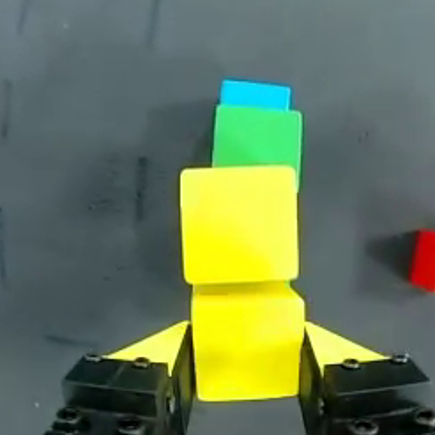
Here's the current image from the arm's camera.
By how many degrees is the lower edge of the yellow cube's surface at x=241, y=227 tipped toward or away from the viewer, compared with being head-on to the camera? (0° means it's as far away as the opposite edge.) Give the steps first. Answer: Normal (right, down, forward): [-0.02, 0.06, -1.00]
Result: Away by 5°
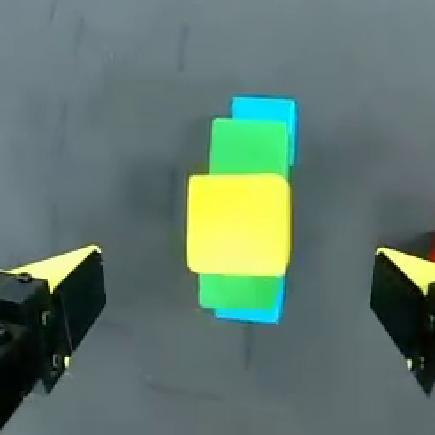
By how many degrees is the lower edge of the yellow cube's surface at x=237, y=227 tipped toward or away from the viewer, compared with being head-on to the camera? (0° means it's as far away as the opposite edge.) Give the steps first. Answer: Normal (right, down, forward): [-0.14, 0.02, -0.99]
Result: Away by 3°
